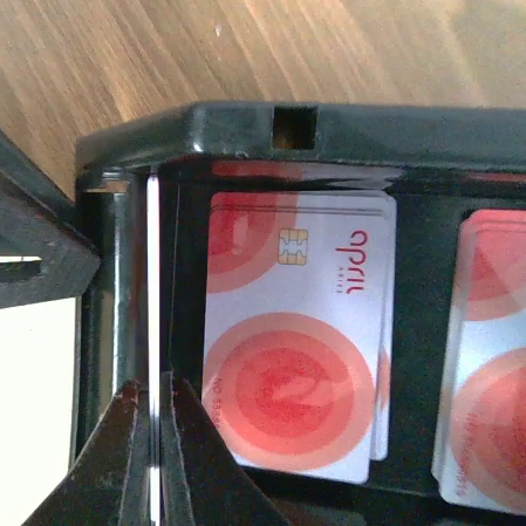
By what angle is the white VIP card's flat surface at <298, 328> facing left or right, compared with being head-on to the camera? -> Right by 6 degrees.
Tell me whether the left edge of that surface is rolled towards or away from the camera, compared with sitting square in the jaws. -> Away.
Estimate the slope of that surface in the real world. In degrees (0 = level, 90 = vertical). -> 0 degrees.
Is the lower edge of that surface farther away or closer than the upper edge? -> Farther away.
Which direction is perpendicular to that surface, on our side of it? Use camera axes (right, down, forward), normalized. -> [0.03, 0.14, -0.99]
